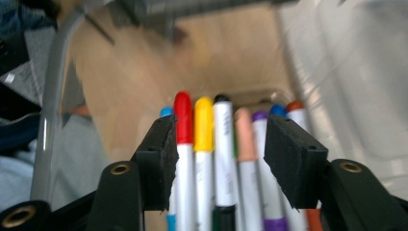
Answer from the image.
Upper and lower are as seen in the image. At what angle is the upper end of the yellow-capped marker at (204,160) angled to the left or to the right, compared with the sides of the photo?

0 degrees

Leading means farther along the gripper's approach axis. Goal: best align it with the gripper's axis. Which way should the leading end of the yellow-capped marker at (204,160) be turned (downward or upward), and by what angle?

Turn it 59 degrees down

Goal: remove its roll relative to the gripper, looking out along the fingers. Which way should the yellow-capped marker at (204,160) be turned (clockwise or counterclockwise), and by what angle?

Turn it 1 degree CW

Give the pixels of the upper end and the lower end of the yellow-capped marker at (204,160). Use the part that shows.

(203,97) and (204,230)

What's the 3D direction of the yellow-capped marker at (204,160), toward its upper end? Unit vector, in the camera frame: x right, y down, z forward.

x=0.00, y=-0.97, z=0.23

